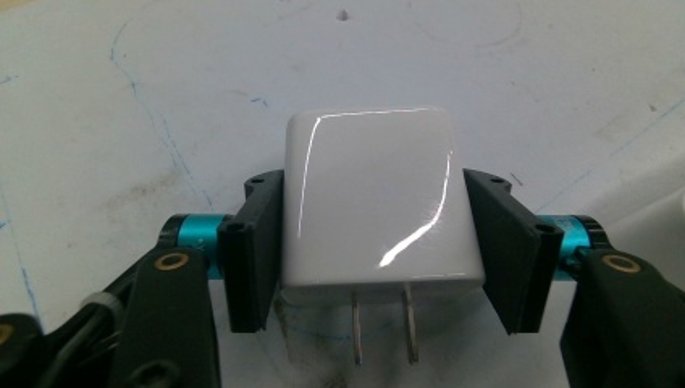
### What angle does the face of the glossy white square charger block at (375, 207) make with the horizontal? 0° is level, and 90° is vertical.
5 degrees

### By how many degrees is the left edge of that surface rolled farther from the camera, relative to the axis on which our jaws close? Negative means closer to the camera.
0

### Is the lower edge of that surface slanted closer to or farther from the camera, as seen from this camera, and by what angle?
closer by 20 degrees

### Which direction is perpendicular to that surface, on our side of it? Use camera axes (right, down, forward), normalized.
(0.01, -0.37, -0.93)

